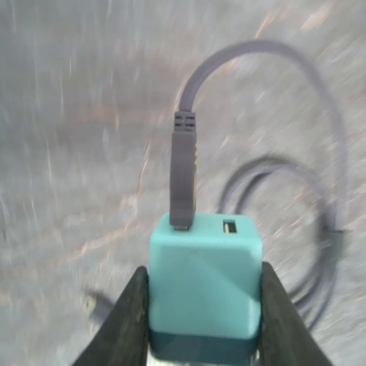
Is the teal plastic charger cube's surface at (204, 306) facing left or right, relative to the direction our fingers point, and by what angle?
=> 3 degrees left.
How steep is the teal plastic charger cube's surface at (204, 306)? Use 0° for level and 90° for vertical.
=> 14 degrees.
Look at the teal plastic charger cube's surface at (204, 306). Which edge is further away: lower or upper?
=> Lower.
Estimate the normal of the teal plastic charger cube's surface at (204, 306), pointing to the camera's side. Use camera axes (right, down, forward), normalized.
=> [-0.12, 0.11, -0.99]
